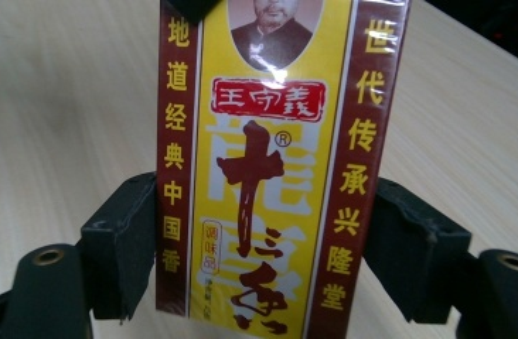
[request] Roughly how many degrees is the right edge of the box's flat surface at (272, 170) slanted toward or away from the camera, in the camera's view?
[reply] 5 degrees toward the camera.
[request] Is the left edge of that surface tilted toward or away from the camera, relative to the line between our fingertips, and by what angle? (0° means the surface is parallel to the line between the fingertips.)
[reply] 14 degrees away from the camera.
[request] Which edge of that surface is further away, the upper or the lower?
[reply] The lower edge.
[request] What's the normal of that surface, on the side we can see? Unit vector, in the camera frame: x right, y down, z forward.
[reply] x=-0.13, y=0.21, z=-0.97
